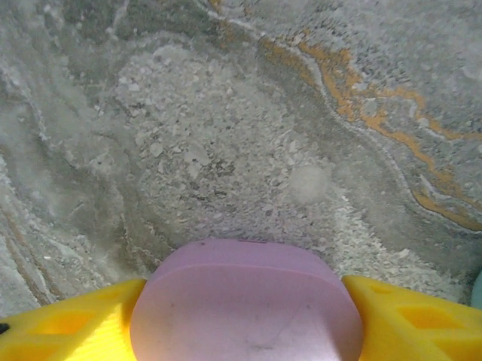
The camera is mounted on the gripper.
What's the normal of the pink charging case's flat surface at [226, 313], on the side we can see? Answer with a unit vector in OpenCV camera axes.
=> [-0.04, 0.04, -1.00]
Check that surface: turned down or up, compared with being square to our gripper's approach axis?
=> up
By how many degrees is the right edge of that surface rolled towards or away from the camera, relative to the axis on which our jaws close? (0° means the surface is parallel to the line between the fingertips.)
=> 2° towards
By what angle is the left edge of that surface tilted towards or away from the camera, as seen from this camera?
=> 5° away
